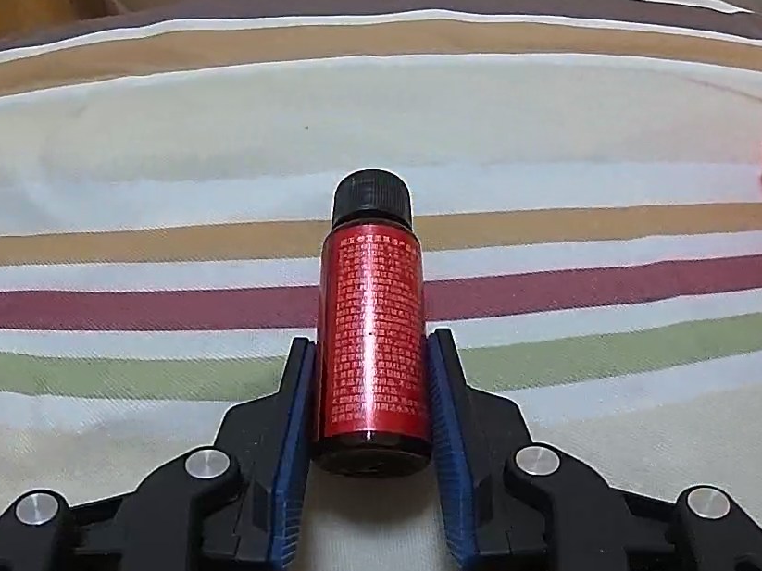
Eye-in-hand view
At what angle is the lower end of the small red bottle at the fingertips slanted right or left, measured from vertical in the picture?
1 deg left

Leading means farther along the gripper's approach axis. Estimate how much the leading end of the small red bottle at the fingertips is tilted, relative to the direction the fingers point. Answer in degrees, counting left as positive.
-2

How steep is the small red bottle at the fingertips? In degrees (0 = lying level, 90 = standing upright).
3 deg

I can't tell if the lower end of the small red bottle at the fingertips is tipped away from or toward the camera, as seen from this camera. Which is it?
Toward

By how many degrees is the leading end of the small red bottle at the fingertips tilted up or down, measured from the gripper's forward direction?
32 deg up

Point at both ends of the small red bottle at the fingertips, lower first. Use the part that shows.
(369,476) and (376,169)

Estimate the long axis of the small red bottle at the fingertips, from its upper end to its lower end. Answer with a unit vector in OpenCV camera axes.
(-0.01, 0.82, -0.57)

